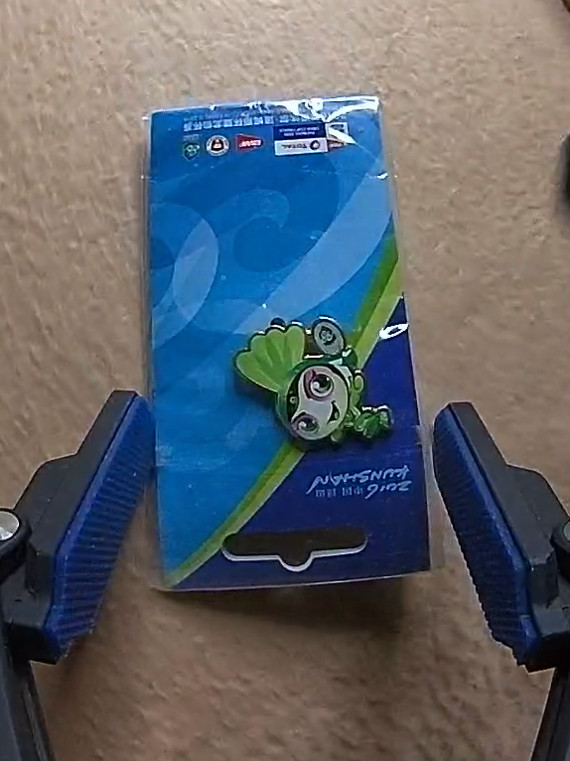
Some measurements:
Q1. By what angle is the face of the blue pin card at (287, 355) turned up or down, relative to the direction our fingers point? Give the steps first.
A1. Normal (right, down, forward): [0.01, -0.10, -0.99]
Fingers: [0.00, -0.47, 0.88]
Result: 34 degrees up

